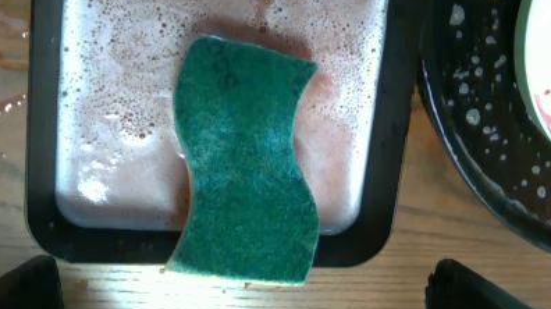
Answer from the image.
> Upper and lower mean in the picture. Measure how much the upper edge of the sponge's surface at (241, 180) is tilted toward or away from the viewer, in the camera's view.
7 deg toward.
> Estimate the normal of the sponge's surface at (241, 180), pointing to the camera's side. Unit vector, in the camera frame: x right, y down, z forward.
x=0.14, y=0.07, z=-0.99
